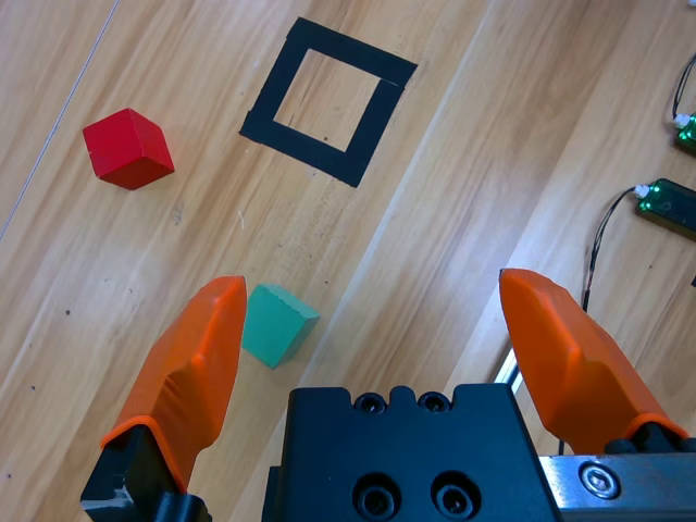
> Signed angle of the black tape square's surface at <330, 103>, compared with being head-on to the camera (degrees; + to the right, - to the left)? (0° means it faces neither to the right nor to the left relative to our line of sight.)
-12
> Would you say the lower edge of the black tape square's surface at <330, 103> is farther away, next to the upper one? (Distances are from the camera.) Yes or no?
No
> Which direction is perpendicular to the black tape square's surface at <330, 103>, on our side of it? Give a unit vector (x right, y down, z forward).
[-0.15, -0.08, -0.99]
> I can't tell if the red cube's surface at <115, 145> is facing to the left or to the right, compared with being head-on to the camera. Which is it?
To the left
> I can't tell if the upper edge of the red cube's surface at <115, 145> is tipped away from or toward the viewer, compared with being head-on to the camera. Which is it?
Away from the viewer
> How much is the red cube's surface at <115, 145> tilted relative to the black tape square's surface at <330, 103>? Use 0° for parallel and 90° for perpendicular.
0 degrees
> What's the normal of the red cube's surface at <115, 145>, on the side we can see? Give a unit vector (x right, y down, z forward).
[-0.15, -0.07, -0.99]
